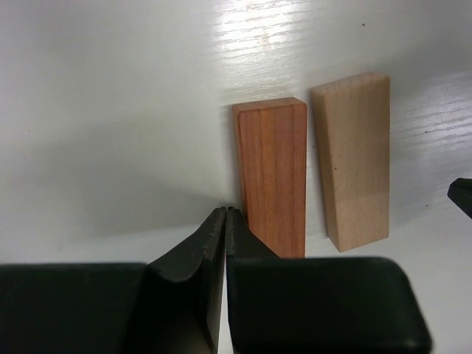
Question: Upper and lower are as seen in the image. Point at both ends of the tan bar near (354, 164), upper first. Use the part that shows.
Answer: (347, 76) and (360, 252)

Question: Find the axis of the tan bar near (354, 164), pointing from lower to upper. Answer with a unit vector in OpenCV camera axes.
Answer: [-0.25, -0.86, -0.44]

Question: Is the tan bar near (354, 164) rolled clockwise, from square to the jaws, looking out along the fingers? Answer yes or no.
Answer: No

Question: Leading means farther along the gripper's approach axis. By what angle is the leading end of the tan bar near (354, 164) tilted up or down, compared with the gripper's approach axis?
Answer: Up by 67 deg

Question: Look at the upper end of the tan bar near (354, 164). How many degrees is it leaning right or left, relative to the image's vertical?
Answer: Left by 4 deg

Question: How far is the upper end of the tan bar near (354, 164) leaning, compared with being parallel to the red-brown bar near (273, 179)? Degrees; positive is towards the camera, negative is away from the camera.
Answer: 2

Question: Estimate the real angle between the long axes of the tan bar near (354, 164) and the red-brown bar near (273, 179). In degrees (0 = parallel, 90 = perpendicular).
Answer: 6 deg

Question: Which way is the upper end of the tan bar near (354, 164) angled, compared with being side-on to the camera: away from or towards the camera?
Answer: Towards

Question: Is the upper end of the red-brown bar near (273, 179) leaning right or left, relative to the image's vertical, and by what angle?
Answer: Left by 6 deg

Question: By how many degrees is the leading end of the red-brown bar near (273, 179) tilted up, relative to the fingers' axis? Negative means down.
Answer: 67

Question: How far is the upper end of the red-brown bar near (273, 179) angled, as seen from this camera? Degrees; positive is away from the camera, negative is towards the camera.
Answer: -31

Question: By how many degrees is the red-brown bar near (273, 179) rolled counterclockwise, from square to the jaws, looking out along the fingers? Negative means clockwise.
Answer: 8

